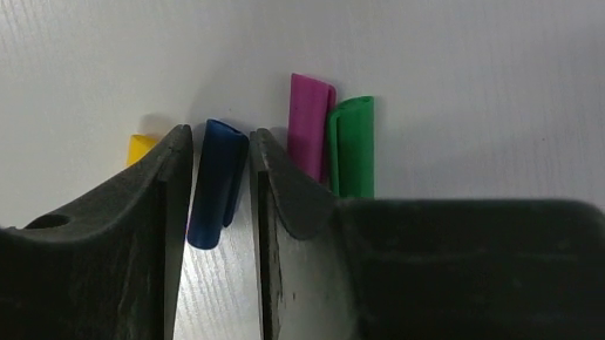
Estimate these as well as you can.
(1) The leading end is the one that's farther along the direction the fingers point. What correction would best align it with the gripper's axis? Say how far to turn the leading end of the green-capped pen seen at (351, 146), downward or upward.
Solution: turn it down by 50°
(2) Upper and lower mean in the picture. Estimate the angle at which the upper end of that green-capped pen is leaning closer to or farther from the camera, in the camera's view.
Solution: closer by 18°
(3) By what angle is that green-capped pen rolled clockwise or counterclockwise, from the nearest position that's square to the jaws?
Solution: 0°
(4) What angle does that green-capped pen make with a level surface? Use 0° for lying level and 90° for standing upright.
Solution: 3°
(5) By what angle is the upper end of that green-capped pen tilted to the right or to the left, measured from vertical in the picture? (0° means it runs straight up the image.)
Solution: right by 3°
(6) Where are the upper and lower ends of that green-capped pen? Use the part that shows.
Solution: (354, 95) and (348, 198)
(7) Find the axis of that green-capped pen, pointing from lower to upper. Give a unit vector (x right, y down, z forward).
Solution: x=0.04, y=-0.93, z=-0.36
